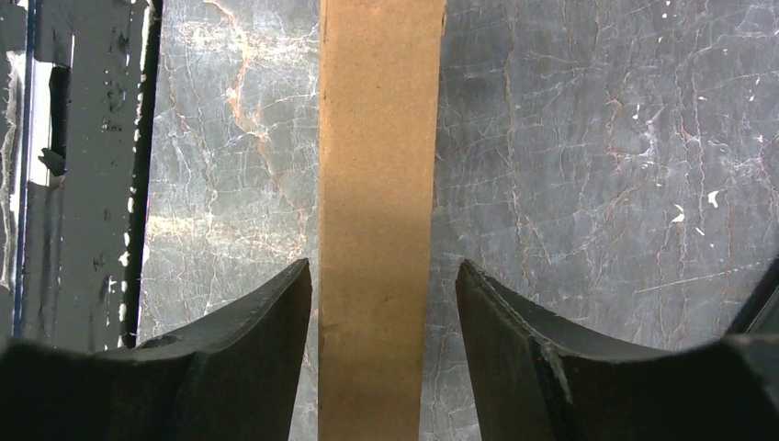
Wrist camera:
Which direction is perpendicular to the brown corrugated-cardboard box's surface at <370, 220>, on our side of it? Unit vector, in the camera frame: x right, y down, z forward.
x=0.13, y=0.14, z=-0.98
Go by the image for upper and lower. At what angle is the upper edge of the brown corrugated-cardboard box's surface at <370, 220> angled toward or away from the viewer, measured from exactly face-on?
toward by 8 deg
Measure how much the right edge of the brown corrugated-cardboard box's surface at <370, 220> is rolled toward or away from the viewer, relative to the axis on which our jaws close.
away by 7 deg
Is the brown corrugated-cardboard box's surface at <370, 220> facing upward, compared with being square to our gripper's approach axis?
yes
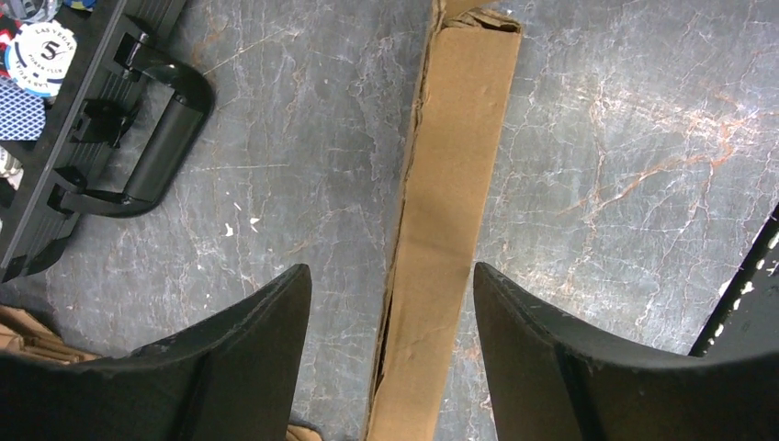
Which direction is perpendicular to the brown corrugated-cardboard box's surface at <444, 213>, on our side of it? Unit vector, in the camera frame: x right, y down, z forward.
x=-0.04, y=0.23, z=-0.97
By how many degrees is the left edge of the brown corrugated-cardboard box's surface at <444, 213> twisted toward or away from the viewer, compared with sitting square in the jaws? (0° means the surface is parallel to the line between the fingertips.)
away by 2 deg
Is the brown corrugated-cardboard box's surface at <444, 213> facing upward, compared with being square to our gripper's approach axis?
yes
